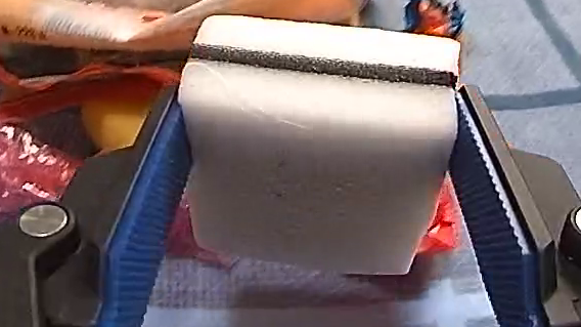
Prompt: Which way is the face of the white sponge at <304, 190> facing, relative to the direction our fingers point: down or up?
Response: Down

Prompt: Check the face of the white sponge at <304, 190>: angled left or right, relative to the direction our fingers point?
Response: Left

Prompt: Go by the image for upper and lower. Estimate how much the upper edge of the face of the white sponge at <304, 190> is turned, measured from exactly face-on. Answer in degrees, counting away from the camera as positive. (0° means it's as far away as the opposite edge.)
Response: -54

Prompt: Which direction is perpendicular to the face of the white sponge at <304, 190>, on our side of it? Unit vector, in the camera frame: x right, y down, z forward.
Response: [-0.17, 0.78, -0.61]

